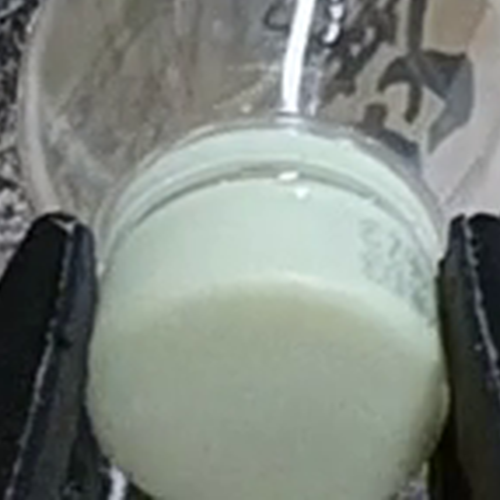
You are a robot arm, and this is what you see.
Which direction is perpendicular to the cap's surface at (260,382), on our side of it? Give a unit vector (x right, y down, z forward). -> (-0.07, 0.44, -0.89)
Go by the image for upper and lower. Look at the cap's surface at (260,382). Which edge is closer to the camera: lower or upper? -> the upper edge
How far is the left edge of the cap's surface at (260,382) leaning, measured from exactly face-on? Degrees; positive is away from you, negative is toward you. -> 5
